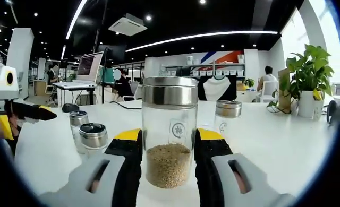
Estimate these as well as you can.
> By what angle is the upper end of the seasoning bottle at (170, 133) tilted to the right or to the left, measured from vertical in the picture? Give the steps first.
Ends: upper (170, 77); lower (169, 188)
Result: 0°.
